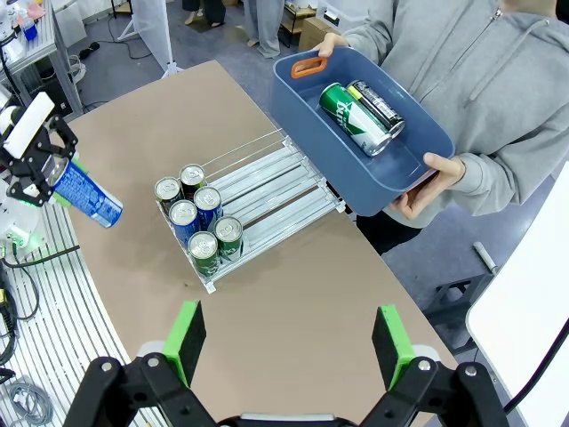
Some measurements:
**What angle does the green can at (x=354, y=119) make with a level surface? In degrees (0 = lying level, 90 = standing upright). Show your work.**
Ends: upper (x=324, y=89); lower (x=383, y=149)
Axis, lower to upper (right, down, forward): x=-0.62, y=-0.76, z=0.21
Up: x=0.14, y=-0.44, z=-0.89
Result: 4°.

